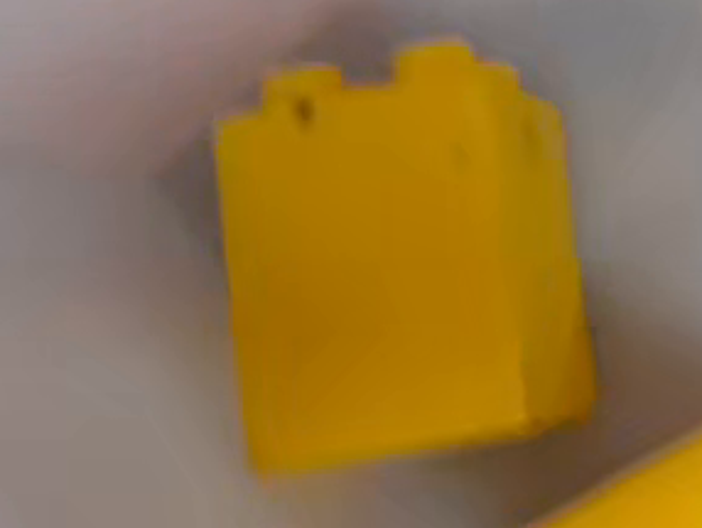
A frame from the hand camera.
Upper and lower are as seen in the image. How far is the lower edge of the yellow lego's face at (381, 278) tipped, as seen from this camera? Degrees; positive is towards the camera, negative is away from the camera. 2
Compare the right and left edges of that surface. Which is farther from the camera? The left edge.
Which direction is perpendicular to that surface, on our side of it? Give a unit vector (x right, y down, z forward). [-0.38, -0.05, -0.92]
